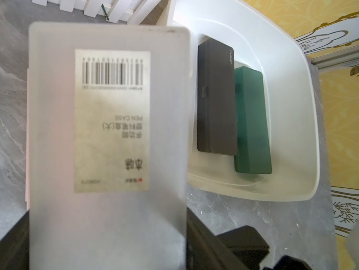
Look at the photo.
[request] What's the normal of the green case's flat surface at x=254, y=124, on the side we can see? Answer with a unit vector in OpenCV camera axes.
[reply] x=0.69, y=-0.06, z=-0.72
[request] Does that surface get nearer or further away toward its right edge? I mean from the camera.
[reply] Further away.
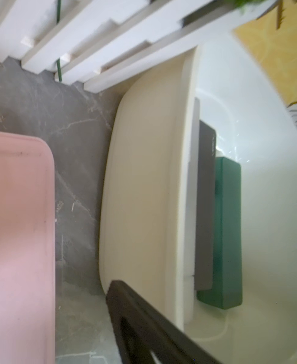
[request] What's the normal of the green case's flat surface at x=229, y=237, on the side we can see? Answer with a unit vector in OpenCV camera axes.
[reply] x=0.87, y=-0.03, z=-0.49
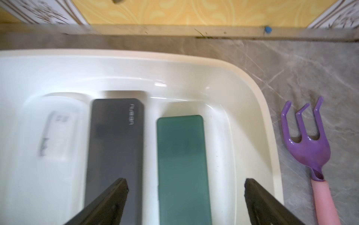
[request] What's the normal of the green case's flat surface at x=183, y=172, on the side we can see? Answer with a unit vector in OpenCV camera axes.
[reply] x=0.03, y=-0.16, z=-0.99
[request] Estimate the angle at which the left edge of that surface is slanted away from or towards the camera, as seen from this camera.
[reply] 4° towards the camera.
